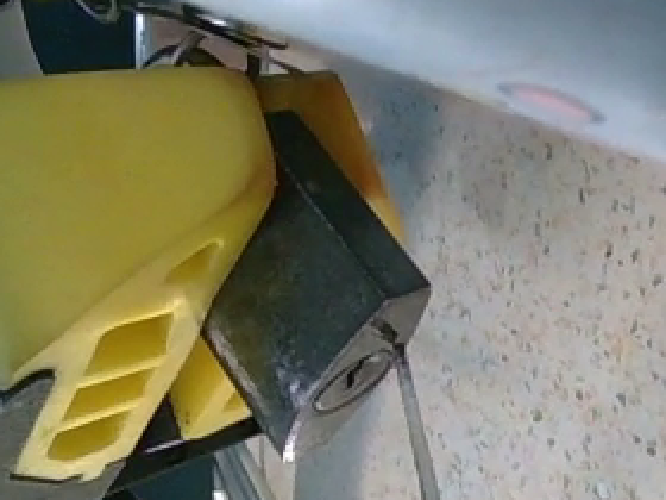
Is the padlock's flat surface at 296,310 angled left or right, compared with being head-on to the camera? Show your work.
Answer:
Normal (right, down, forward): (-0.68, 0.18, -0.71)
Result: left
